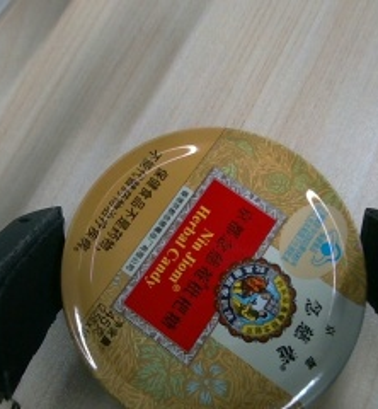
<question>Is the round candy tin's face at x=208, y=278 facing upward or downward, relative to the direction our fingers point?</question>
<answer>Upward.</answer>
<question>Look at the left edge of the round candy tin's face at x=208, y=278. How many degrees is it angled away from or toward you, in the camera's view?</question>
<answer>Toward me by 4 deg.</answer>
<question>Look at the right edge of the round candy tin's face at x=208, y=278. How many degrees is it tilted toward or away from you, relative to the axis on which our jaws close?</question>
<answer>Toward me by 1 deg.</answer>
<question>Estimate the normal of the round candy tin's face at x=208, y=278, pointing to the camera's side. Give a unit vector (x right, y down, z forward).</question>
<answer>(0.02, -0.23, -0.97)</answer>
